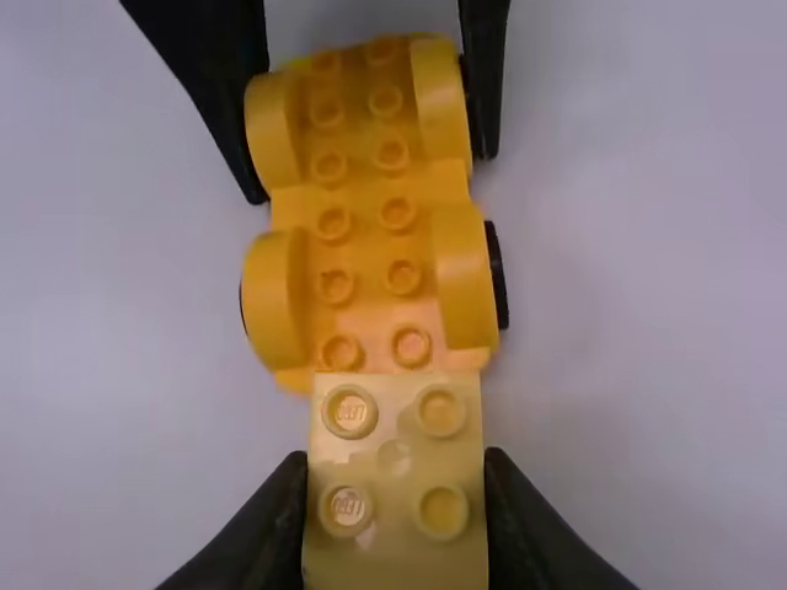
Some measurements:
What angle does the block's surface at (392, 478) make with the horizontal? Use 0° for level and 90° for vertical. 7°
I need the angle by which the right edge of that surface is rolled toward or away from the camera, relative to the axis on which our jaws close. Toward the camera by 4°
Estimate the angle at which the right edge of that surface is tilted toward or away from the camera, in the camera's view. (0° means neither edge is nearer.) Toward the camera by 5°
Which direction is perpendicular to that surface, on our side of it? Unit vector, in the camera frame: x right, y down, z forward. [-0.09, -0.35, -0.93]
